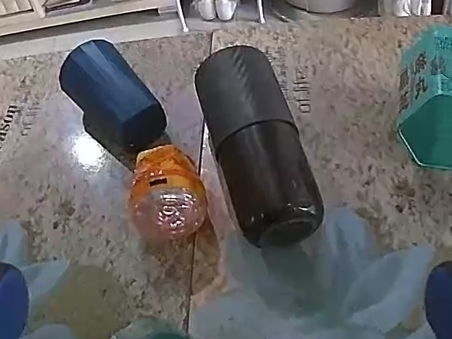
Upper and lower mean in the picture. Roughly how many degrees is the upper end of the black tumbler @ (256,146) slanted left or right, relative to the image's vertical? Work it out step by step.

Ends: upper (221,49); lower (291,244)
Result: 20 degrees left

